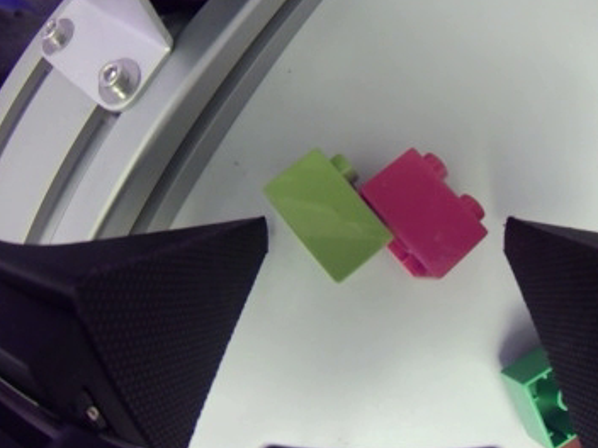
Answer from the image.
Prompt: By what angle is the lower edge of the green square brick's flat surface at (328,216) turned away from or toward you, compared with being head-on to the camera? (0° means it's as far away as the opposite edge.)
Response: 8° toward

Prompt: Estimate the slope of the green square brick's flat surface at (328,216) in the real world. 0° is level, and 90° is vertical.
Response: 0°

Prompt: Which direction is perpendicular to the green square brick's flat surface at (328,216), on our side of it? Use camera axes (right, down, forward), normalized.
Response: [-0.12, -0.12, -0.99]

